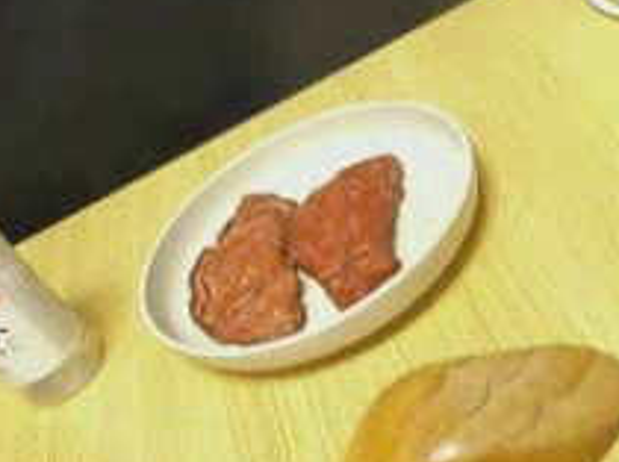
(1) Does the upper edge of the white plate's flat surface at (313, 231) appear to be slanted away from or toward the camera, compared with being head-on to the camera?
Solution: away from the camera
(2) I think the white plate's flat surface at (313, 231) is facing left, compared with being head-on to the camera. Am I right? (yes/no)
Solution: yes
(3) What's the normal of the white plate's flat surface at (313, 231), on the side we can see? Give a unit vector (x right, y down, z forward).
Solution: (-0.49, -0.65, -0.58)
